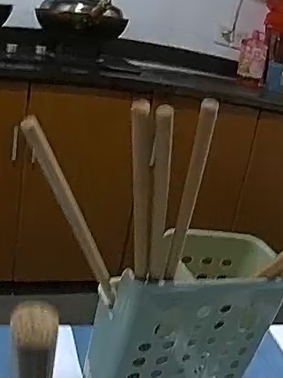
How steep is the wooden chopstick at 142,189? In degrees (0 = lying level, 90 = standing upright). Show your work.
Ends: upper 141,99; lower 140,278
Axis, lower to upper (right, down, forward): x=0.01, y=-0.68, z=-0.73
Up: x=0.20, y=-0.93, z=-0.31
Result: 59 degrees
